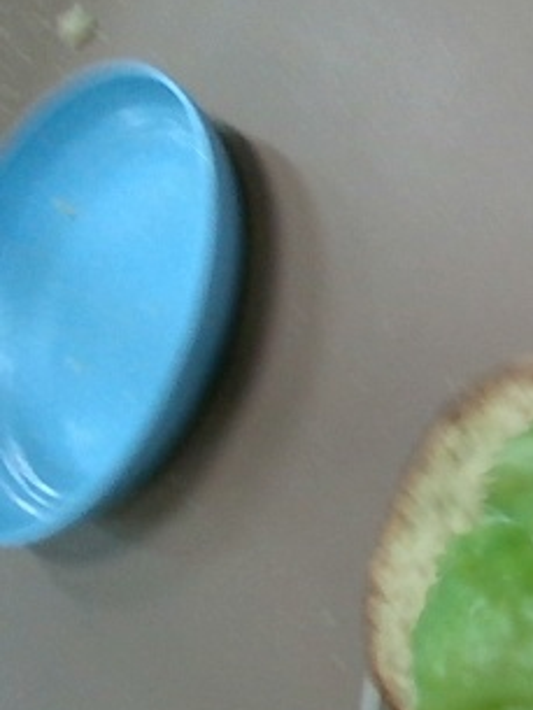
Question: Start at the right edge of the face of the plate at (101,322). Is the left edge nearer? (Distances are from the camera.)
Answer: nope

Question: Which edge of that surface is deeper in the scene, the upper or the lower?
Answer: the upper edge

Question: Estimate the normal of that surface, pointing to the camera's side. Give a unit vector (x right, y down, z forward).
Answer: (-0.80, -0.22, -0.55)

